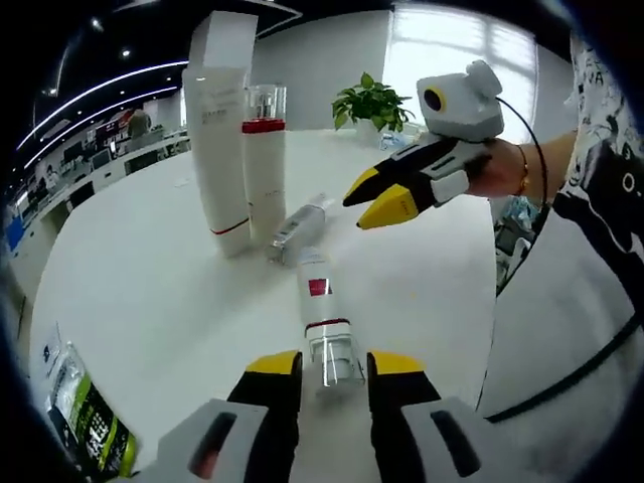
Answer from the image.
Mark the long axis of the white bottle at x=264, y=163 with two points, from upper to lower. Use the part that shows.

x=266, y=85 and x=269, y=243

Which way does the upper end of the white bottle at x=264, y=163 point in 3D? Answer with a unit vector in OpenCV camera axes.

(0.05, -0.86, -0.51)

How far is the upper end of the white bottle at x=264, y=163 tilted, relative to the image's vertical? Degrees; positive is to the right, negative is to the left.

-1

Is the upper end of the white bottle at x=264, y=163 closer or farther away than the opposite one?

Closer

